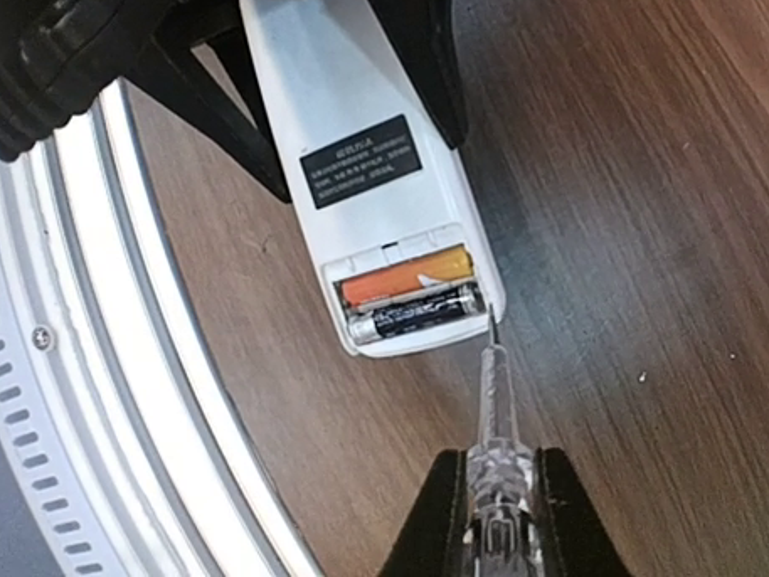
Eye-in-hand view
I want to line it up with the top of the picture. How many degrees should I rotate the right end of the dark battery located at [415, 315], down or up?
Turn it 16 degrees down.
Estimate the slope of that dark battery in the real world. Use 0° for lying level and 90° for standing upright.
15 degrees.
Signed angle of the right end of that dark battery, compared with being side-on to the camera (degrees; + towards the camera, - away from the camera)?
18
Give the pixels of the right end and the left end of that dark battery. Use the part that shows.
[481, 296] and [349, 332]
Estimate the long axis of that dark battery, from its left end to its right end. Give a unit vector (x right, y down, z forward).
x=0.90, y=-0.27, z=-0.34
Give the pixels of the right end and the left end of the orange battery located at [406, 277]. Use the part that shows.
[470, 259] and [341, 295]
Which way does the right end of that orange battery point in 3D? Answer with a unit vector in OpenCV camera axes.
x=0.89, y=-0.25, z=-0.37
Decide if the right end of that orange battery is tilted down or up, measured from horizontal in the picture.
Up.
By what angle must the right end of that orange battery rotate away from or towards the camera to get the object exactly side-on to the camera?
Turn it 20 degrees away from the camera.
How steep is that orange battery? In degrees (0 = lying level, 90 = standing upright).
17 degrees.
